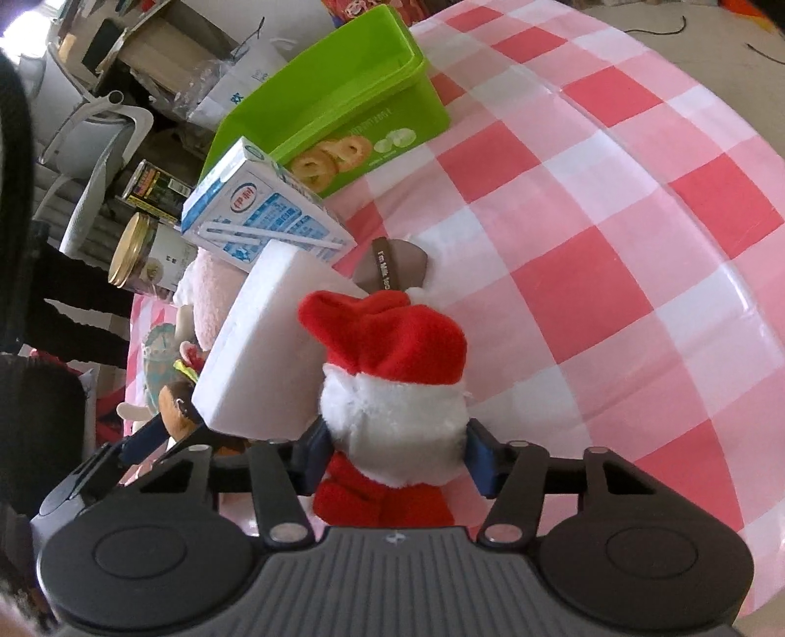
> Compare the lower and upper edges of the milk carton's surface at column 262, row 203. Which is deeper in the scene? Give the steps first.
Normal (right, down, forward): [0.39, 0.73, -0.56]
Result: lower
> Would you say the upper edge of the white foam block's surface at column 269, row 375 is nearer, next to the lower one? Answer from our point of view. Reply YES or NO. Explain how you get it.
Normal (right, down, forward): [0.52, 0.18, -0.84]
Result: YES
